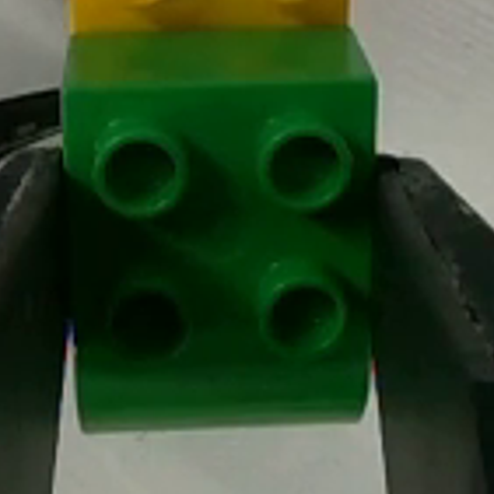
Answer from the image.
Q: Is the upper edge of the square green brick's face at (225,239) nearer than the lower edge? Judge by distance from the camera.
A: Yes
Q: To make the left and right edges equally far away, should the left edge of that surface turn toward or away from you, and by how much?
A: Turn it away from me by 2°
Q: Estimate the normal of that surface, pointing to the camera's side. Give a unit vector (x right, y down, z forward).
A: x=0.05, y=0.39, z=-0.92
